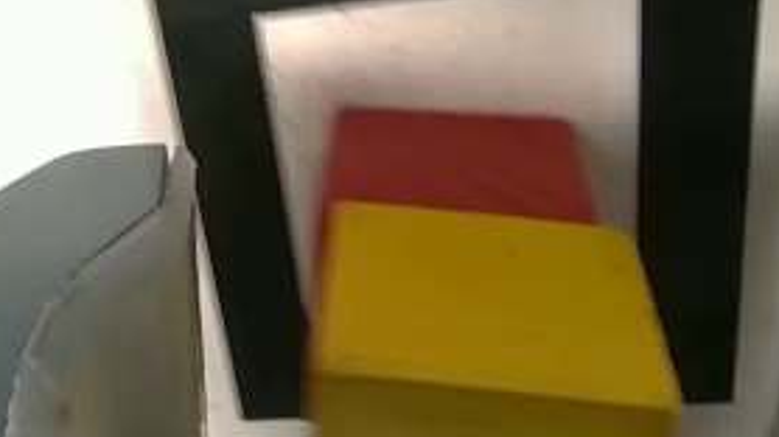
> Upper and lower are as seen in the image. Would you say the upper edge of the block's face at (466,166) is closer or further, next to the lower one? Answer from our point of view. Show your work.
Normal (right, down, forward): (0.06, -0.84, -0.54)
Result: Further
